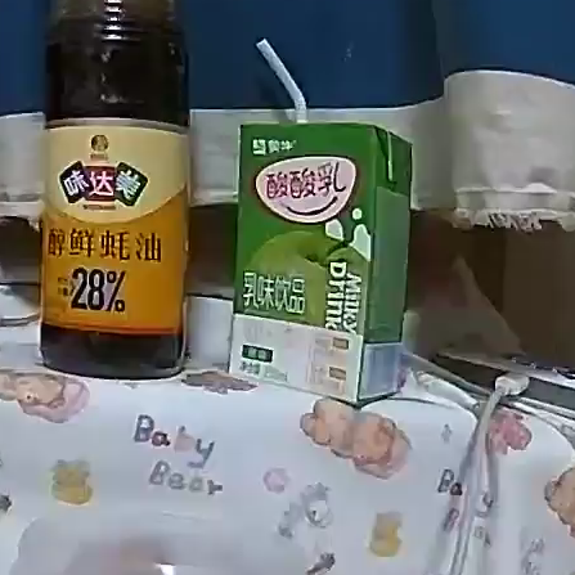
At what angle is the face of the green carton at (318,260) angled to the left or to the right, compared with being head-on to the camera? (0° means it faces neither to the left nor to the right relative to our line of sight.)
28 degrees left
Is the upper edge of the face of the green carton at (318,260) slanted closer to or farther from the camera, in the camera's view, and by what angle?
4 degrees farther
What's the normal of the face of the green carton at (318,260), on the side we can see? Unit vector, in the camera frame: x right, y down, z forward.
x=-0.50, y=-0.03, z=-0.86
